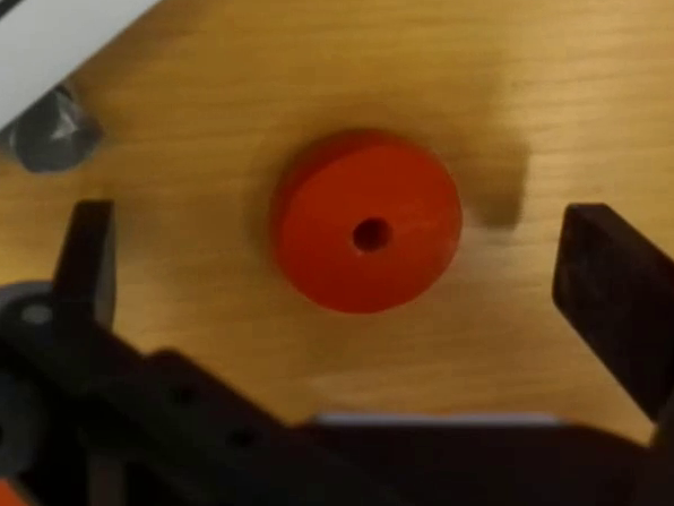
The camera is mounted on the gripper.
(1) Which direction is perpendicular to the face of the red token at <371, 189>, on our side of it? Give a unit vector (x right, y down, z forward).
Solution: [0.23, 0.48, -0.84]
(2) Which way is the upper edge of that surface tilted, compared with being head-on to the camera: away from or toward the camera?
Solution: Toward
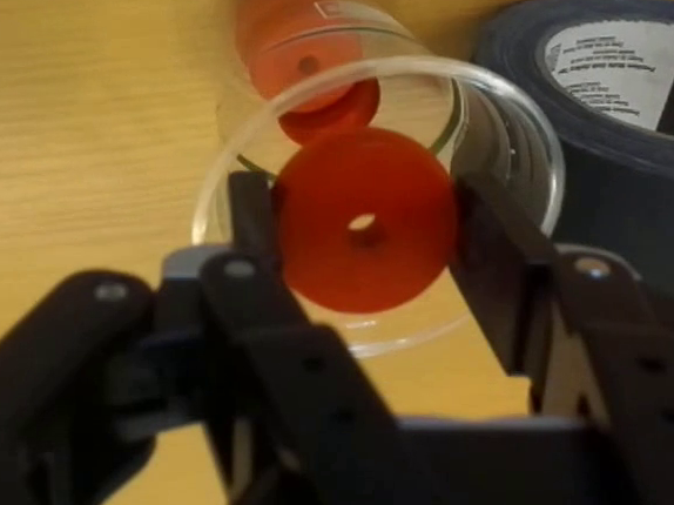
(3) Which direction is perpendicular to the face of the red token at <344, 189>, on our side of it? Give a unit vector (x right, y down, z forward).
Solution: [0.15, 0.41, -0.90]
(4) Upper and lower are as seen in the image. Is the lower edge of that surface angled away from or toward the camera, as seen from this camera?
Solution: Away
